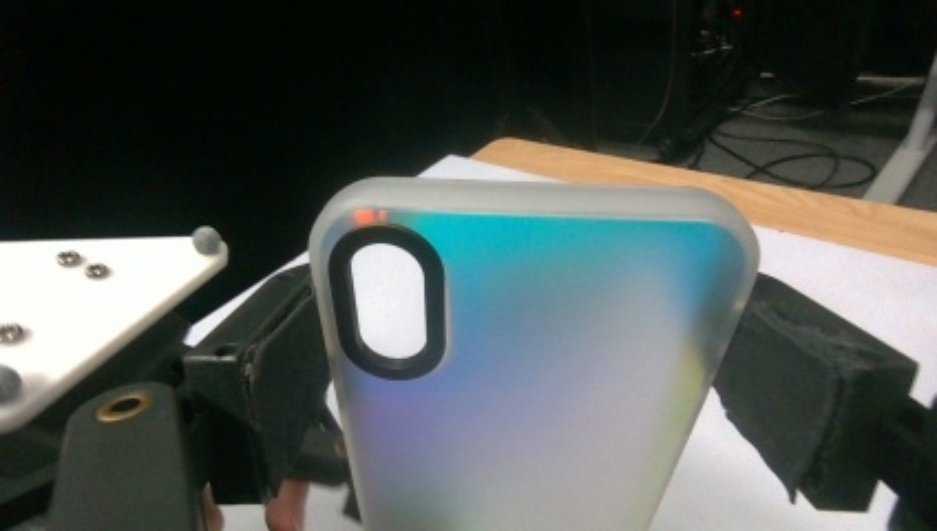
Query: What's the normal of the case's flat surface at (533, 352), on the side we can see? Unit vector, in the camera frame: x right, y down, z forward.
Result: (-0.01, 0.49, -0.87)
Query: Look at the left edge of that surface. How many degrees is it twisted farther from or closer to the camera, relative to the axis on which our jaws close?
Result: 1 degree farther from the camera.
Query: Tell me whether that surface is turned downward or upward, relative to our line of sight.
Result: Downward.
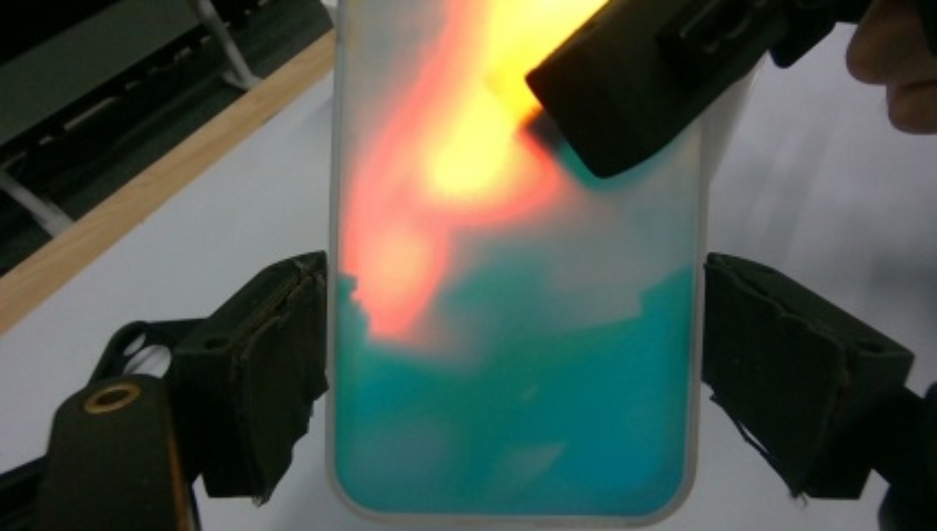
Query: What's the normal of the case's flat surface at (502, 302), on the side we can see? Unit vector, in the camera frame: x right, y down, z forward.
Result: (-0.01, -0.04, -1.00)
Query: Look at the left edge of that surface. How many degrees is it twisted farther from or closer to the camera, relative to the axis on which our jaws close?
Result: 1 degree farther from the camera.
